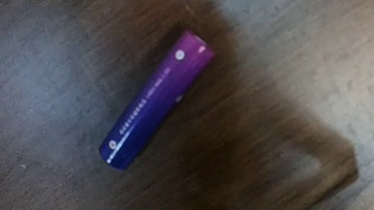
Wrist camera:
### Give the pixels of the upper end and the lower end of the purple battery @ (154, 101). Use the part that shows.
(203, 40) and (109, 164)

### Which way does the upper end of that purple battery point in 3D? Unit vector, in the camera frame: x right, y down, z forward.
(0.62, -0.75, -0.24)

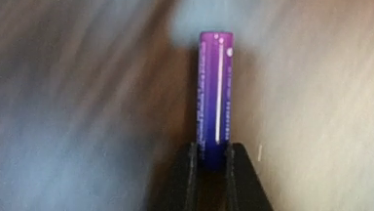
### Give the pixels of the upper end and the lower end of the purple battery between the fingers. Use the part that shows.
(215, 31) and (212, 169)

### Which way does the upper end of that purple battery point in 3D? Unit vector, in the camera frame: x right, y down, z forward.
(0.02, -0.97, -0.26)

